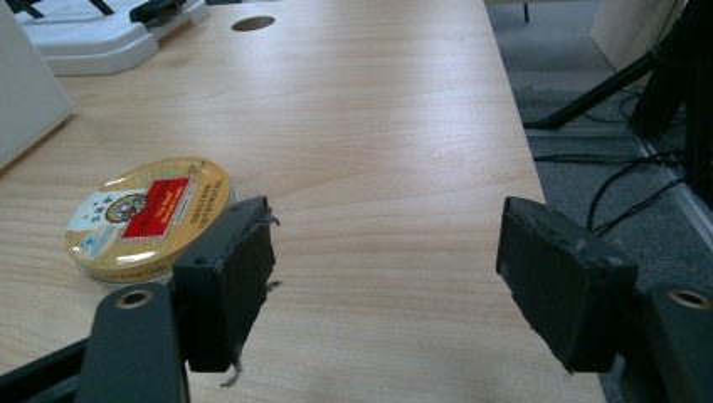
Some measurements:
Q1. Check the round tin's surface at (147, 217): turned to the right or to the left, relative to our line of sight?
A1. to the left

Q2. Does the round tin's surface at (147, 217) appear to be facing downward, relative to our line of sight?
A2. no

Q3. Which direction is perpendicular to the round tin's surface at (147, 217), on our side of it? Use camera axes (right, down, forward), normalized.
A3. x=-0.10, y=-0.72, z=-0.69

